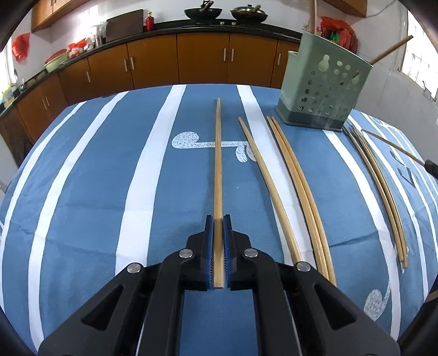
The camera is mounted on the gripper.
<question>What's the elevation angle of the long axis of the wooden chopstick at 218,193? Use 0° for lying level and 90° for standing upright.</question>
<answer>0°.</answer>
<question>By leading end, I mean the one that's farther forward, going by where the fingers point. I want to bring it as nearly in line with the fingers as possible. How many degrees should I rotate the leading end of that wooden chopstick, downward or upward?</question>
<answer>Turn it down by 36°.</answer>
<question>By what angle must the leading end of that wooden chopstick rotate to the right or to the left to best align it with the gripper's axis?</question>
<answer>0°.</answer>
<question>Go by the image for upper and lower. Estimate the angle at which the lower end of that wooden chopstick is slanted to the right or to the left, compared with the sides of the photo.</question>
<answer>0°.</answer>
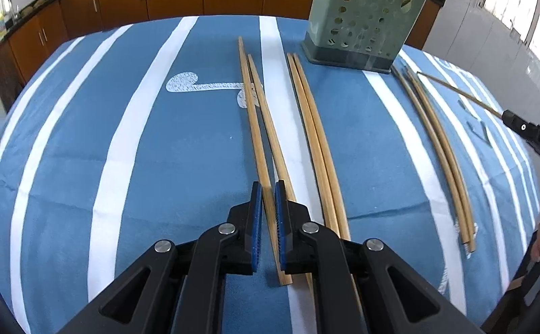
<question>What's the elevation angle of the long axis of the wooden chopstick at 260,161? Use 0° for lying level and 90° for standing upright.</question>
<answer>0°.</answer>
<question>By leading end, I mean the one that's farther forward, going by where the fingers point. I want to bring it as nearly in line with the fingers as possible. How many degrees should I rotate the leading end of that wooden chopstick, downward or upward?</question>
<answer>Turn it down by 38°.</answer>
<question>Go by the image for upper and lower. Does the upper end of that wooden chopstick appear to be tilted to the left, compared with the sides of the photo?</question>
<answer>Yep.</answer>
